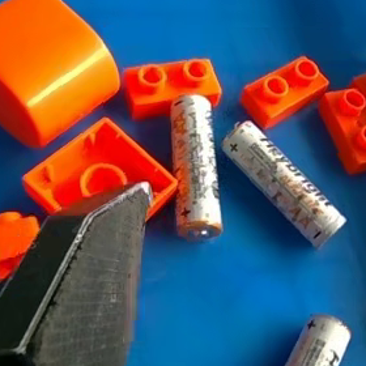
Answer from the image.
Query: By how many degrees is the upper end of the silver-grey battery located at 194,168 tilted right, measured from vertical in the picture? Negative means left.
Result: -7
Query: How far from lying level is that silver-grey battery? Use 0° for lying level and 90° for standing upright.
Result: 0°
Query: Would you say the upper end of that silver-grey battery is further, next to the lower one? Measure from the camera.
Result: yes
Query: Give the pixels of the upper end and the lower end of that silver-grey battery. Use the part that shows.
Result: 185,95 and 202,240
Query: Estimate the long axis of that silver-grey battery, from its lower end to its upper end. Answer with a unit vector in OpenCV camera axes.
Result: x=-0.09, y=-0.90, z=0.43
